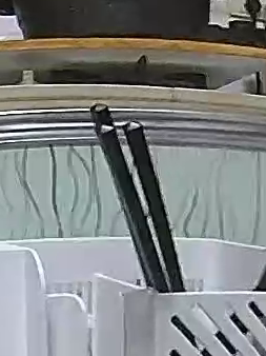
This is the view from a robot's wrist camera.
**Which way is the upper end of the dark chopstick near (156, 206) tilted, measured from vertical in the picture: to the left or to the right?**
Left.

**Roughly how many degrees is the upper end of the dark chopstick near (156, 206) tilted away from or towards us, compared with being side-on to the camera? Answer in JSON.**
{"direction": "towards", "degrees": 31}

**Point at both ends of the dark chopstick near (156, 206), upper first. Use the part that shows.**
(131, 121) and (177, 292)

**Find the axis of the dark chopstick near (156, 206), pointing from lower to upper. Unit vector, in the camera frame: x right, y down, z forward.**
x=-0.23, y=-0.86, z=-0.47

